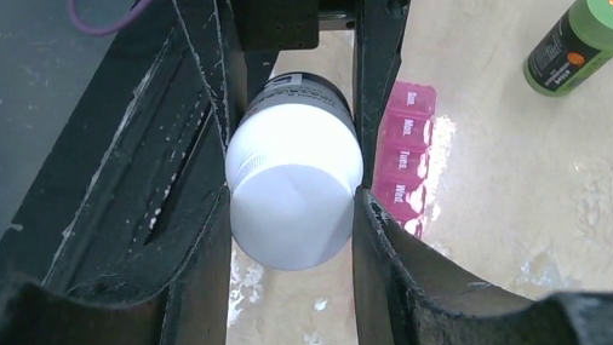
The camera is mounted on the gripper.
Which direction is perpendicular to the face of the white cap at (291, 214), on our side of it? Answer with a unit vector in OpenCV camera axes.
(0.02, 0.35, -0.94)

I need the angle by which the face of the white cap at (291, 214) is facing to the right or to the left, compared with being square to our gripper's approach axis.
0°

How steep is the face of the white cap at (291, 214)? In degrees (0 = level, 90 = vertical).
37°

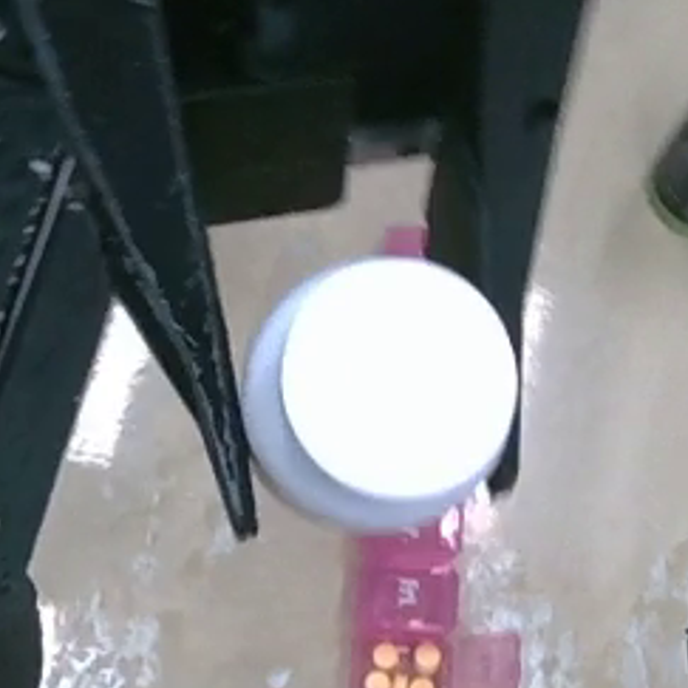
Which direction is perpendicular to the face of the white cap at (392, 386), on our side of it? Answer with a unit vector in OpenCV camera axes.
(0.09, -0.20, -0.98)

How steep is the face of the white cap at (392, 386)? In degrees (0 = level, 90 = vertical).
8°

